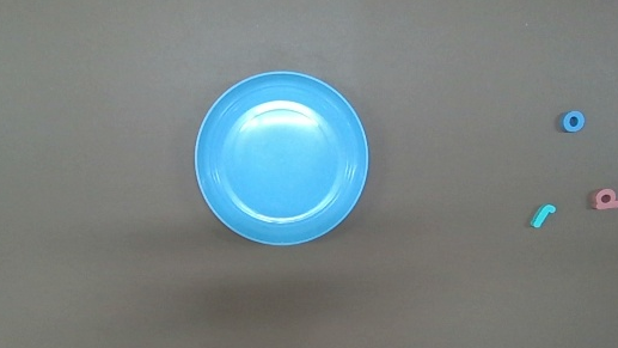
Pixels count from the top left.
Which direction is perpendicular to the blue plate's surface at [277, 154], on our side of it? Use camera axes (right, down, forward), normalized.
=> (0.09, 0.07, -0.99)
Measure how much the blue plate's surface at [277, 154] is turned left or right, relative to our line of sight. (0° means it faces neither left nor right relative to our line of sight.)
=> right by 2 degrees
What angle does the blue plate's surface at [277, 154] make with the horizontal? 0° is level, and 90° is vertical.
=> 1 degree
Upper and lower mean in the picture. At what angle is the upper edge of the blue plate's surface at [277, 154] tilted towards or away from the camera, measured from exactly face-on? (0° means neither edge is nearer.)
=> towards by 2 degrees
